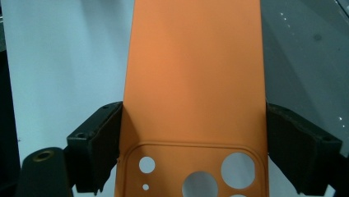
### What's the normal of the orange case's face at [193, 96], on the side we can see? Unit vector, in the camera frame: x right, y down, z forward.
(-0.01, -0.20, -0.98)

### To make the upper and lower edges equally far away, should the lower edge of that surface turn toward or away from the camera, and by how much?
Turn it 12° away from the camera

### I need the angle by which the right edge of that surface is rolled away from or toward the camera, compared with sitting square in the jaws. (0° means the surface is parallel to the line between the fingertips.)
1° toward

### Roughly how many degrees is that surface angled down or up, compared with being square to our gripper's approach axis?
29° up

